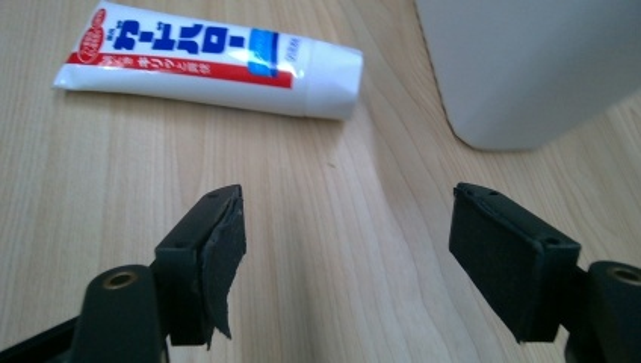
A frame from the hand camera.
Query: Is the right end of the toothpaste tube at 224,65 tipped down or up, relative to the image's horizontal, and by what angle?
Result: down by 9°
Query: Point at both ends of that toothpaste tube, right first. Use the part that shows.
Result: 359,86 and 49,37
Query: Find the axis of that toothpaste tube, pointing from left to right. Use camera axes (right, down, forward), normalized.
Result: x=0.98, y=0.17, z=-0.04
